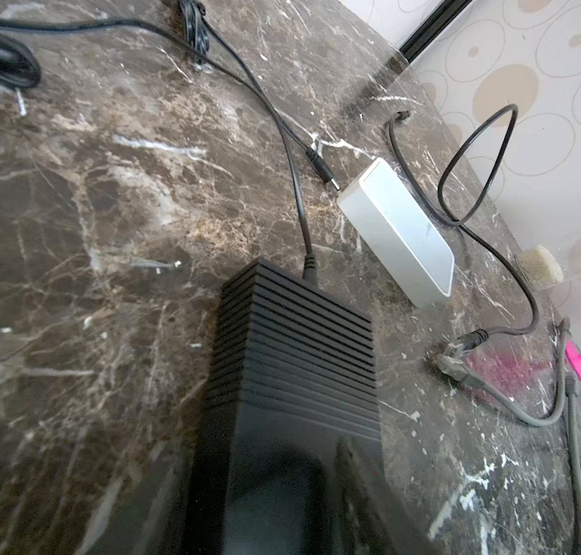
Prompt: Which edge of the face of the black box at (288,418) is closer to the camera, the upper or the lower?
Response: Lower.

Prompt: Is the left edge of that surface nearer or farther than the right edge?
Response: Nearer.

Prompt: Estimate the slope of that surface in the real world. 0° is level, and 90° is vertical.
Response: 1°.

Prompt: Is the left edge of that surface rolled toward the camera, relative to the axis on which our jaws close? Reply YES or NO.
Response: YES

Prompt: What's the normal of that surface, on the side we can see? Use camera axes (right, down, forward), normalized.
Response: x=0.63, y=-0.43, z=-0.65

